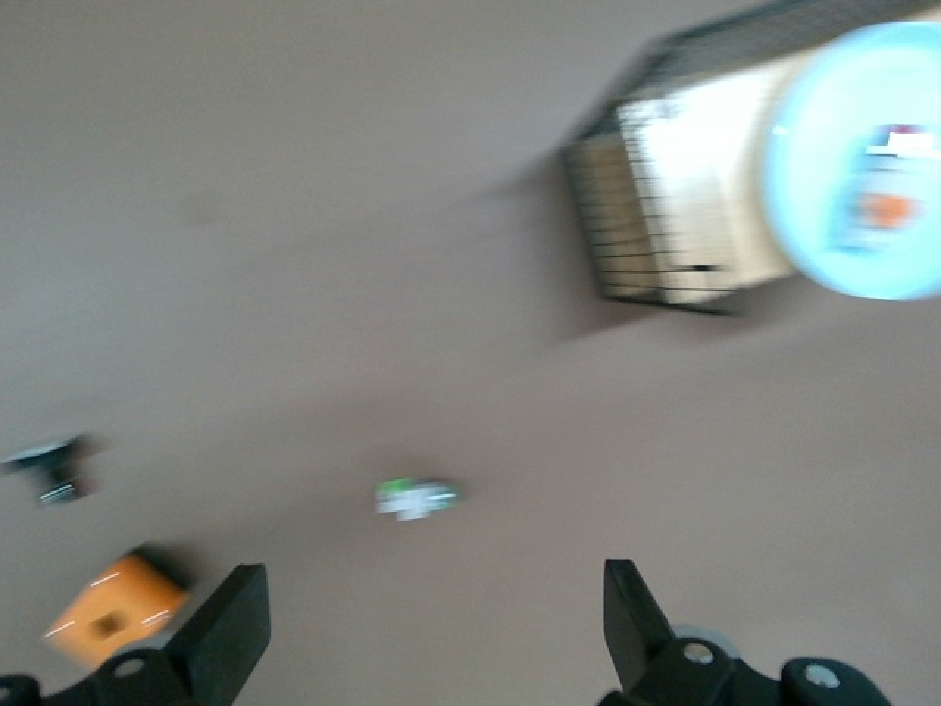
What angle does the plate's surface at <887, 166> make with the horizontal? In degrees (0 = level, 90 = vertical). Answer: 1 deg
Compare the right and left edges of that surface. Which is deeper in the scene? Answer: the right edge
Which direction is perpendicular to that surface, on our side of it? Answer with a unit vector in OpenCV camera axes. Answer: [0.08, 0.16, -0.98]
